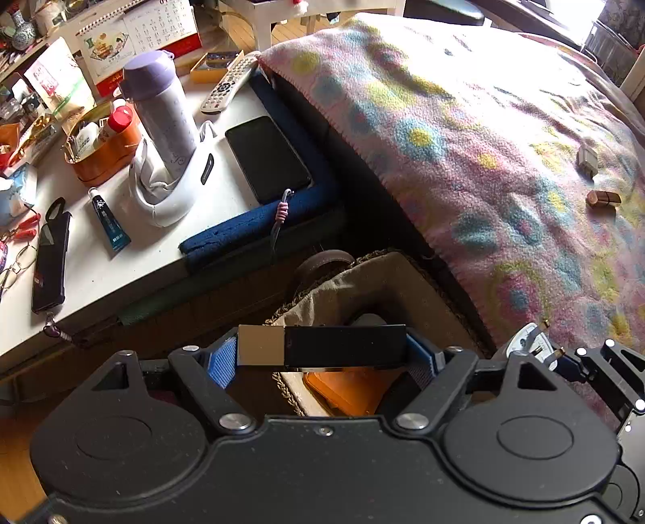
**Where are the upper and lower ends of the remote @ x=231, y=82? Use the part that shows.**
x=258, y=51 and x=207, y=115

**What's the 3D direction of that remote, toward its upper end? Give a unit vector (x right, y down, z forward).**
[0.32, -0.91, 0.28]

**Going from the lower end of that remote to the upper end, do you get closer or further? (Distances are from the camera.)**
Further.

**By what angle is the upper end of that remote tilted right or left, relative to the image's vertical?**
39° right.

